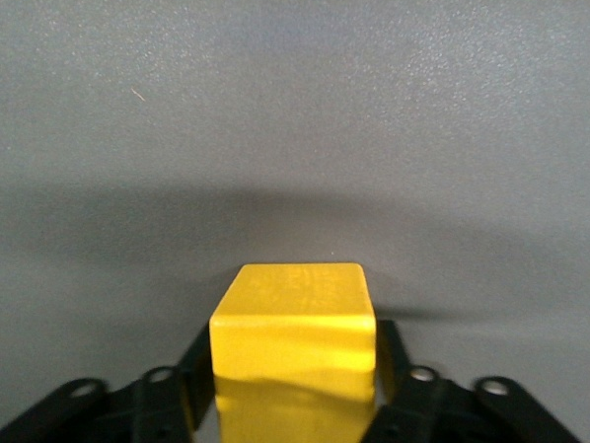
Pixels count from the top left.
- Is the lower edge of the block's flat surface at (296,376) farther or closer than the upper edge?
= Farther
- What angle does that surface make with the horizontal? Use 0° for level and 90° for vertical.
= 1 degree
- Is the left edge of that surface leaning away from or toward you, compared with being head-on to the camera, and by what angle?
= 3 degrees away from me
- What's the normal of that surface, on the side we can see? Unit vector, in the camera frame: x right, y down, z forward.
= (-0.06, 0.19, -0.98)
